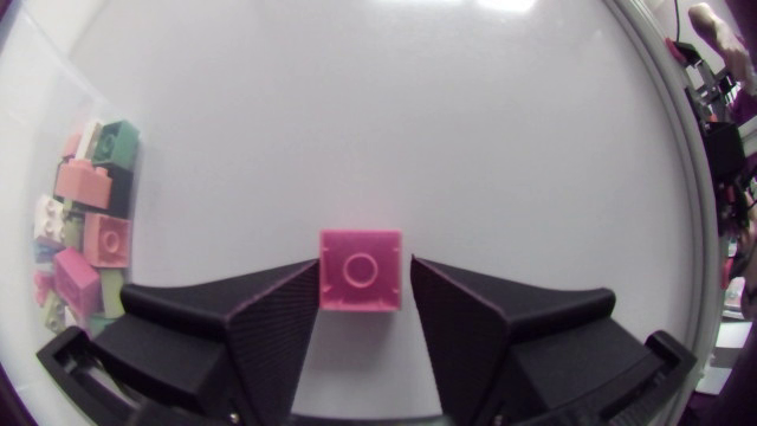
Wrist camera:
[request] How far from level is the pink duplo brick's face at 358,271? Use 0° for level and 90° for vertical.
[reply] 3°.
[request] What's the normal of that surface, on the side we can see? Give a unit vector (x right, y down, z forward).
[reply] x=0.03, y=-0.10, z=-0.99
